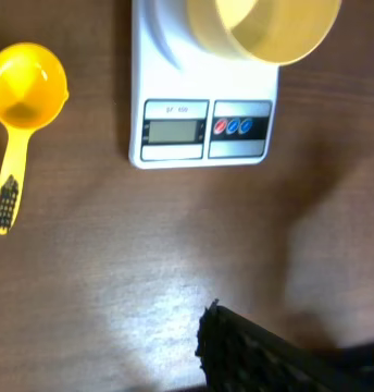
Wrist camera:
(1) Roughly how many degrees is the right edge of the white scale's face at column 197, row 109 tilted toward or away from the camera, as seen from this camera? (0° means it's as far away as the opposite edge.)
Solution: Away by 38 degrees
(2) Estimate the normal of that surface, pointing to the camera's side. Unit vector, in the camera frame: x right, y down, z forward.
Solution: (0.59, 0.23, -0.78)
